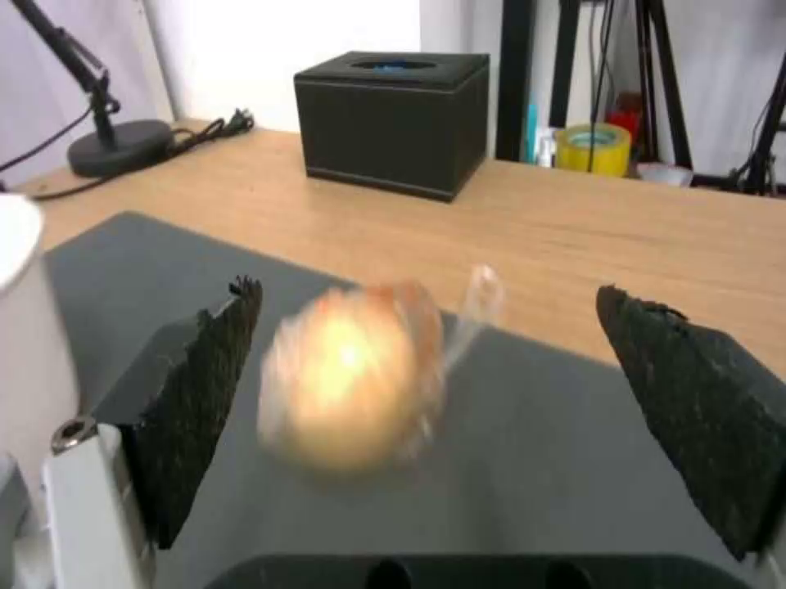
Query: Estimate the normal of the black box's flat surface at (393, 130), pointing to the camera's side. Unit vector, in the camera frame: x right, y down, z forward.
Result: [-0.47, 0.51, -0.72]
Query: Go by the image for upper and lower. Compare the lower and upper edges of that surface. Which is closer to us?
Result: upper
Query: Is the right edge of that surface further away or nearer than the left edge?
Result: nearer
